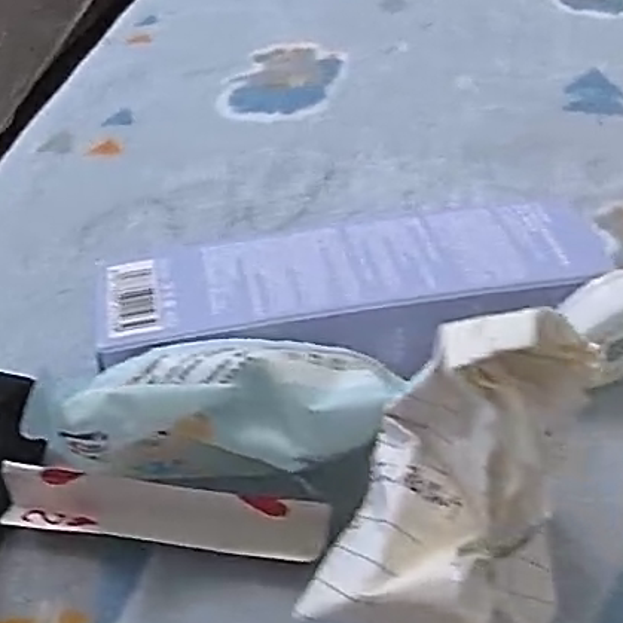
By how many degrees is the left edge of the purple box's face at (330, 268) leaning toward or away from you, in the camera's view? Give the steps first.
Normal (right, down, forward): [-0.06, -0.77, -0.63]
Result: 5 degrees away
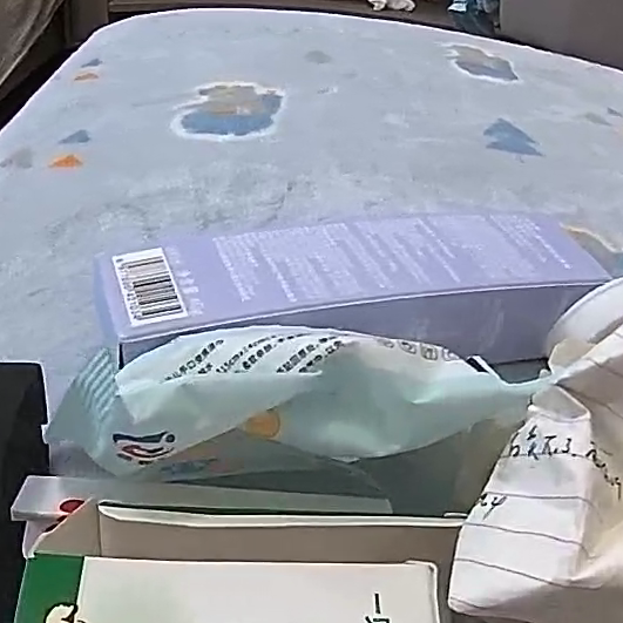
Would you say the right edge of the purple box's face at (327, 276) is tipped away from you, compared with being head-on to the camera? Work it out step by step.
Normal (right, down, forward): [0.09, -0.80, -0.60]
Result: yep
